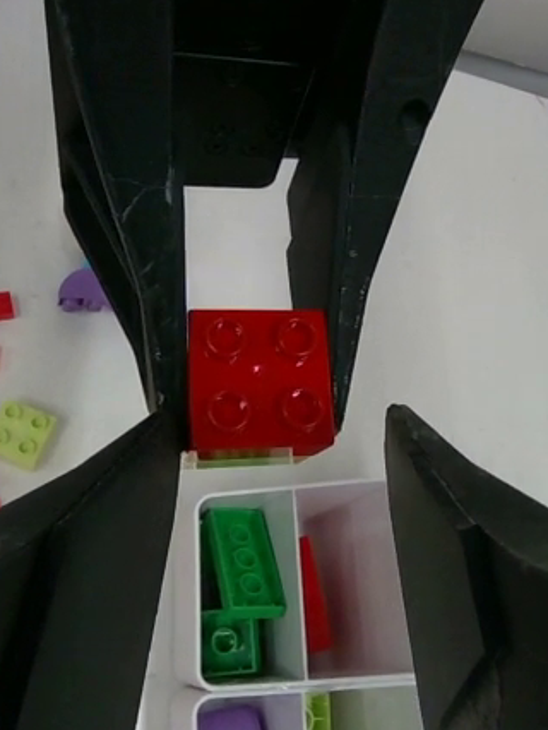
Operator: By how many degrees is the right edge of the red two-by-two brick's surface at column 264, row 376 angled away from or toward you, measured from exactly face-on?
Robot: 9° away from me
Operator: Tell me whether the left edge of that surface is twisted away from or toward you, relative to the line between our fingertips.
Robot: toward me
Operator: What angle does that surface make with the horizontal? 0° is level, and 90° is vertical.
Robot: 10°
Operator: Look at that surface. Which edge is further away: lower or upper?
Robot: the upper edge
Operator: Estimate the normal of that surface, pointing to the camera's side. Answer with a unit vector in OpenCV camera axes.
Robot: x=0.17, y=-0.24, z=-0.96
